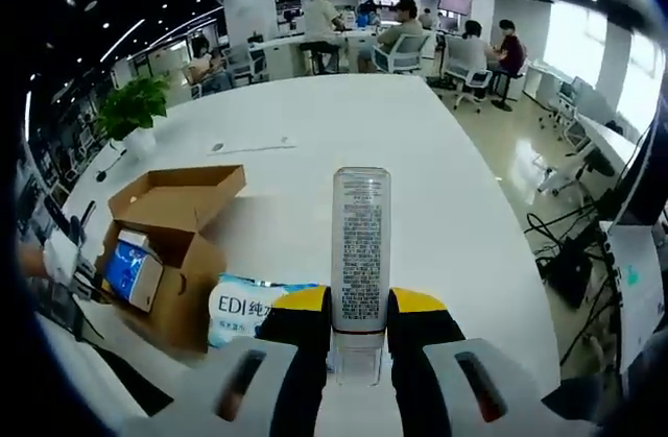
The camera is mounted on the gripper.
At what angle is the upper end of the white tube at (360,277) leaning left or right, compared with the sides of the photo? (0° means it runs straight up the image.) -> Right by 3°.
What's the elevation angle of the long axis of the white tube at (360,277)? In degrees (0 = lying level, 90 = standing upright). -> 37°.
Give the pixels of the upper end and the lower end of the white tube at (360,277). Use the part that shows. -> (364,168) and (354,384)
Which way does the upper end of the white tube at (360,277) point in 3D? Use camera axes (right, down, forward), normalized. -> (0.04, -1.00, 0.01)
